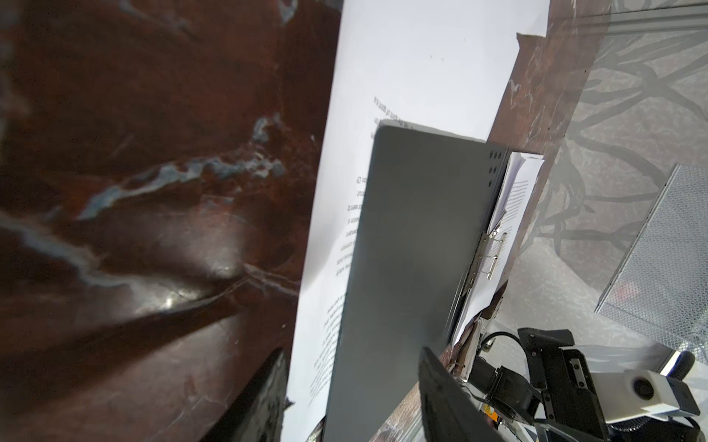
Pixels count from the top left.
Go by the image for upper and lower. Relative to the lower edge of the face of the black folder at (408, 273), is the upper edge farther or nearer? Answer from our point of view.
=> nearer
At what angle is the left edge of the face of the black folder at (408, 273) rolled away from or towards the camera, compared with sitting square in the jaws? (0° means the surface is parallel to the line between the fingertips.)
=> 44° towards the camera
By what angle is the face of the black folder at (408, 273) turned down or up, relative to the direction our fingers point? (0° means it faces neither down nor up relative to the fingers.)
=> 3° down
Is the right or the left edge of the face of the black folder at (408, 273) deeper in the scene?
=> the right edge
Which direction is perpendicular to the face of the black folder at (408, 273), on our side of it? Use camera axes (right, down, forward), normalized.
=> x=0.71, y=0.35, z=-0.61
